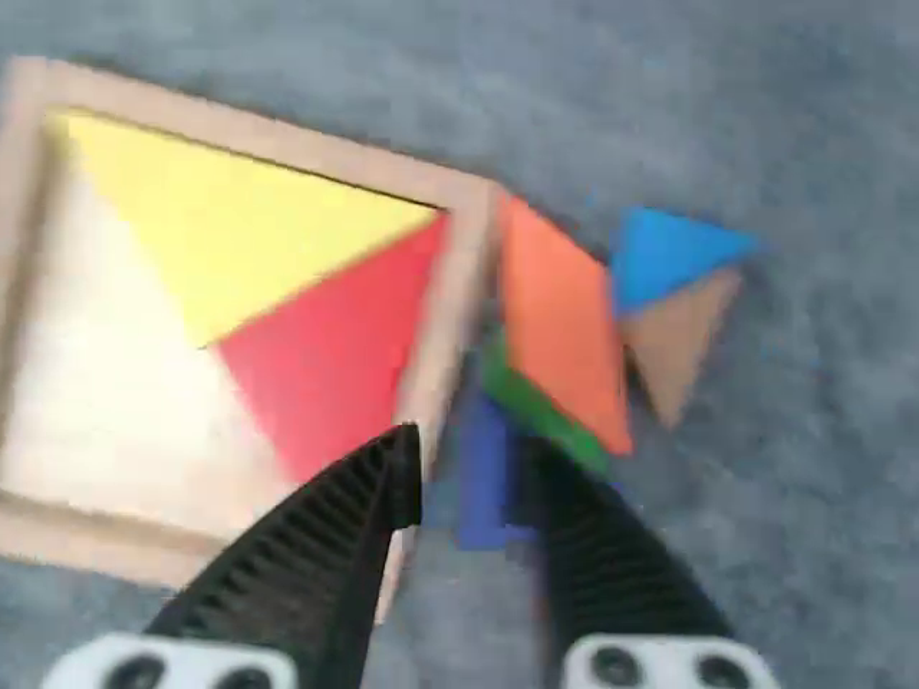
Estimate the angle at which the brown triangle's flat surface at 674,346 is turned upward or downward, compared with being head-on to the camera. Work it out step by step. Normal (right, down, forward): (0.02, 0.09, -1.00)
Result: down by 6°
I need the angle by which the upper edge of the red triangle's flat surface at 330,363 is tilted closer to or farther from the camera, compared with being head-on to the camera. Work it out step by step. Normal (right, down, forward): (0.04, 0.09, -0.99)
Result: closer by 7°
